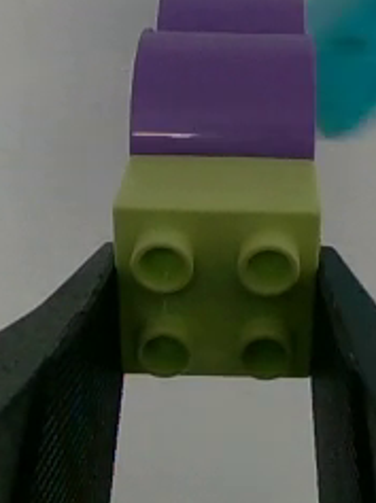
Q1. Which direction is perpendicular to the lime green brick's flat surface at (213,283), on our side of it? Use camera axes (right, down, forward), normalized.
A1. [-0.02, 0.50, -0.86]

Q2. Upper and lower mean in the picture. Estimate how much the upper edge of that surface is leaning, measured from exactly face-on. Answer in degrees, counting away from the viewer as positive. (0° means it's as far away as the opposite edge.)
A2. -32

